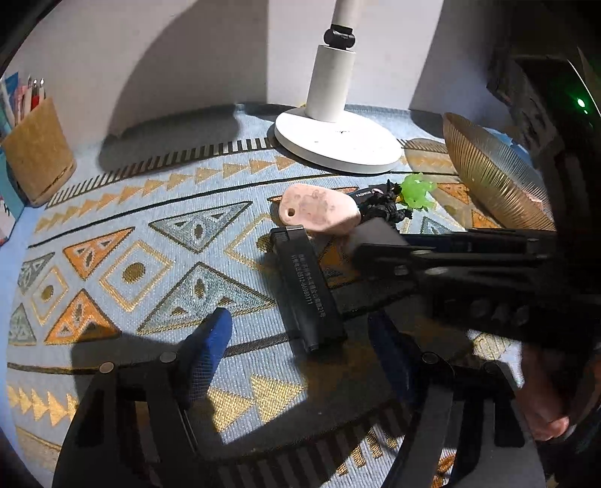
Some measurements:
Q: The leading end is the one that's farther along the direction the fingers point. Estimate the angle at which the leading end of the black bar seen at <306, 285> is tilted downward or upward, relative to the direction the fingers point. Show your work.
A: Ends: upper <285, 224>; lower <328, 346>
Axis, lower to upper (right, down, forward): (-0.30, -0.80, 0.52)
Fingers: (-0.02, -0.24, 0.97)
Result: 43° up.
